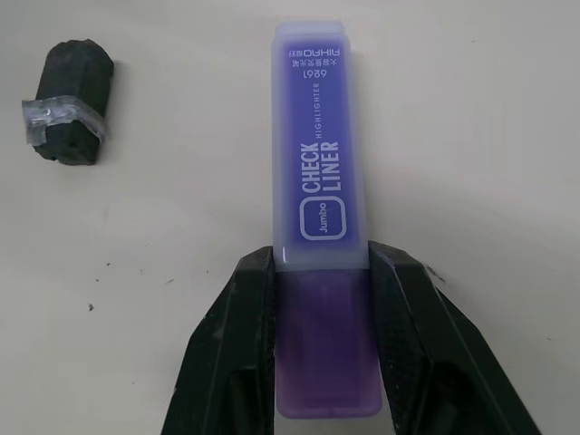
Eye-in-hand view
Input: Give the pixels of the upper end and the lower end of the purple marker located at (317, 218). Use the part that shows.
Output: (306, 21) and (328, 417)
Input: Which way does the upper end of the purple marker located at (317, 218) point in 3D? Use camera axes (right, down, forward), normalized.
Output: [-0.04, -0.97, 0.24]
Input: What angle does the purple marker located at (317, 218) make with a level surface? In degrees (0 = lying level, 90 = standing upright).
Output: 1°
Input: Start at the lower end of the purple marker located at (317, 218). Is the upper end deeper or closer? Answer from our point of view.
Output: deeper
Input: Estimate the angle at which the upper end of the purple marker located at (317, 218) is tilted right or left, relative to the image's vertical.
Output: 3° left
